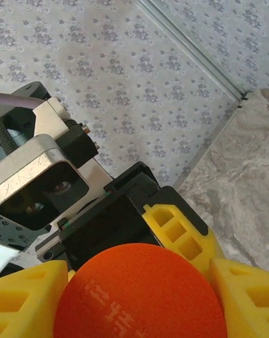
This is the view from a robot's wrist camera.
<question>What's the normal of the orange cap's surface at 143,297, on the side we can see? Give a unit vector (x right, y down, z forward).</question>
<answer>[-0.06, -0.54, -0.84]</answer>
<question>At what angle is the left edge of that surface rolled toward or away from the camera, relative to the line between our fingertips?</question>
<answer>3° away from the camera</answer>
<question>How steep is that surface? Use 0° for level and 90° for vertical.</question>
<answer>49°</answer>
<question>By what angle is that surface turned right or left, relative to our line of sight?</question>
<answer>2° left</answer>
